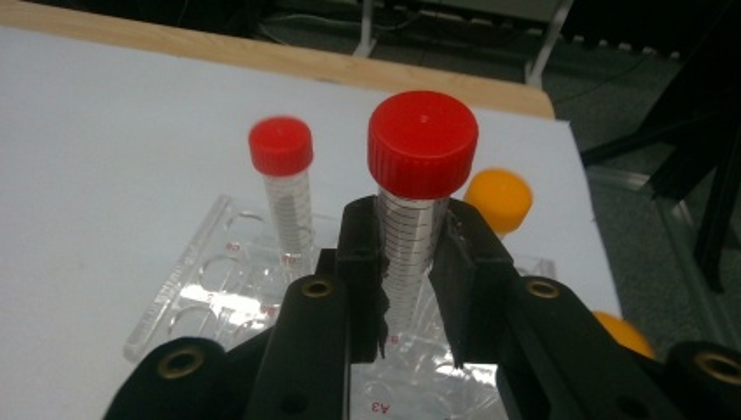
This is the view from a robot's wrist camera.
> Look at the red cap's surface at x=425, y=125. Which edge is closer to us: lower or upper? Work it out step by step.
Normal (right, down, forward): (-0.02, -0.54, -0.84)
Result: the lower edge
